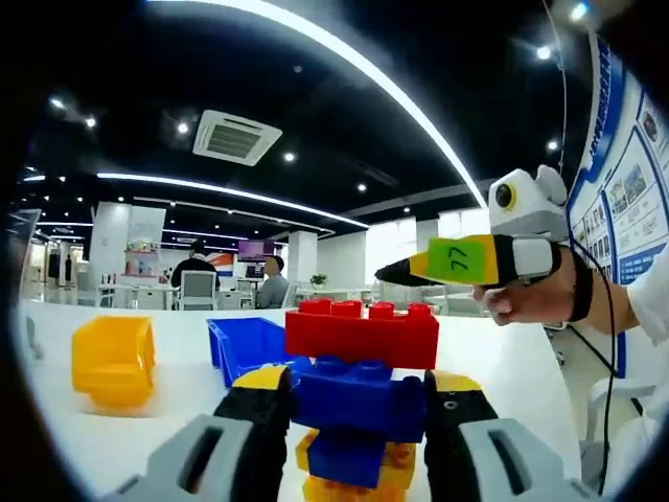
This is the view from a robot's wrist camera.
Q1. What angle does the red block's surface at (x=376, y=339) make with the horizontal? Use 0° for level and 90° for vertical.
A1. 88°

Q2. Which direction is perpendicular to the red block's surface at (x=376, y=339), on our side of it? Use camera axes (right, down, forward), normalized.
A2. x=-0.32, y=-0.17, z=-0.93

